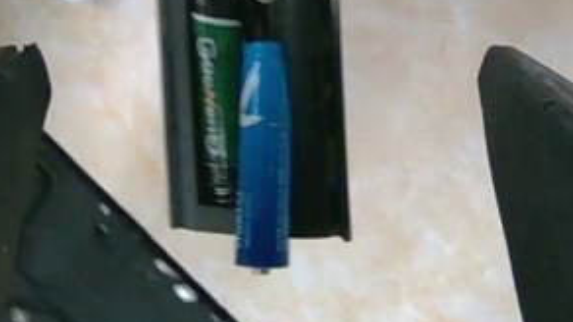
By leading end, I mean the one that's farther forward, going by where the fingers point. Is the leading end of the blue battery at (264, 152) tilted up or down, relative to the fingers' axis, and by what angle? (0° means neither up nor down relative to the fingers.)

29° up

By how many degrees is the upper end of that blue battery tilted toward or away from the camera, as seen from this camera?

3° toward

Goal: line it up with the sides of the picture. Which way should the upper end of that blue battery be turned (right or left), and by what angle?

turn it 1° left

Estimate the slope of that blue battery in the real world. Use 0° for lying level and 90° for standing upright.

1°

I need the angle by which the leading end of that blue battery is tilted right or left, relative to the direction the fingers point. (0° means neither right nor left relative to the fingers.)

1° right

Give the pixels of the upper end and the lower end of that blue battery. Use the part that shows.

(266, 42) and (261, 269)

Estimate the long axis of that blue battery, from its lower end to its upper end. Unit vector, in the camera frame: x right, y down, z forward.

(0.02, -1.00, -0.06)

